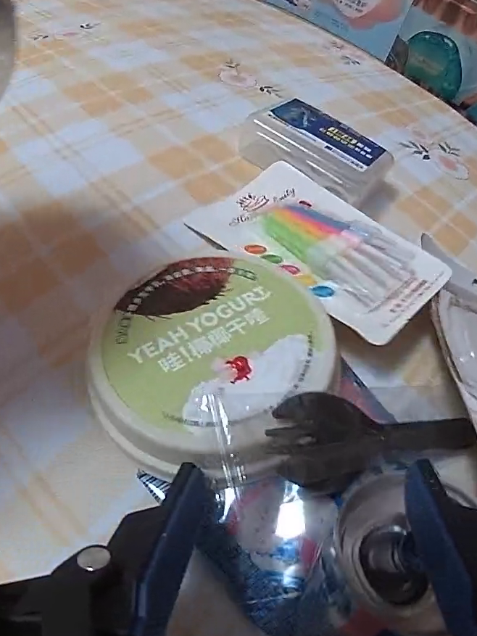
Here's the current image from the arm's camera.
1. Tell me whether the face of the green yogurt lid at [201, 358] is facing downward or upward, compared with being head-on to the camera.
up
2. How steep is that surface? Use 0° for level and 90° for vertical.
9°
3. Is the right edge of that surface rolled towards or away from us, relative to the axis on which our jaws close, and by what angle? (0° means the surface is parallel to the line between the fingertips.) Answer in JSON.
{"direction": "away", "degrees": 10}
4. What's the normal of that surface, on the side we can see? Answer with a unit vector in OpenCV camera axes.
(0.06, -0.62, -0.79)
